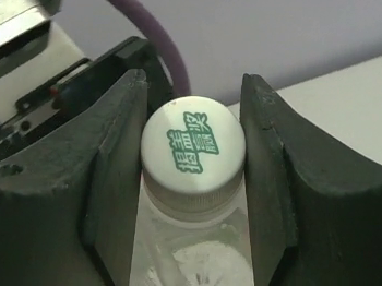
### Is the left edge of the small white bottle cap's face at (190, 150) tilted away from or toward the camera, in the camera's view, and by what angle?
away from the camera by 8 degrees

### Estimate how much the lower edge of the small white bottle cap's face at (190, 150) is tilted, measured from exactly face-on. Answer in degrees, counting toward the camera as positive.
18

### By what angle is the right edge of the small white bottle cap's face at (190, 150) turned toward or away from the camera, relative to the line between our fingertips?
toward the camera by 6 degrees

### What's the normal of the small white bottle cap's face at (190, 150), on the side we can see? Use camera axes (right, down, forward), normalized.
[-0.13, -0.32, -0.94]

